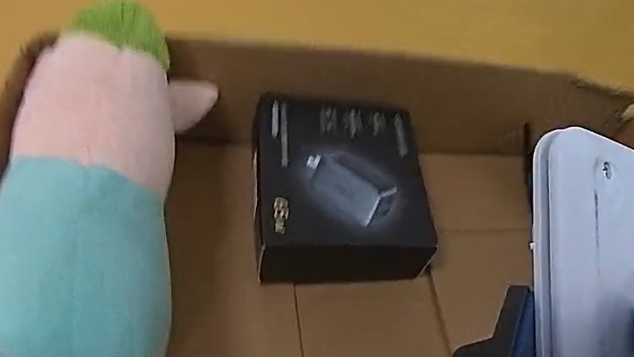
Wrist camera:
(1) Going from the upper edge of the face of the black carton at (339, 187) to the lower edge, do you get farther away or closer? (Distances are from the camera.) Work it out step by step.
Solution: Normal (right, down, forward): x=0.19, y=-0.55, z=-0.81
Result: Closer
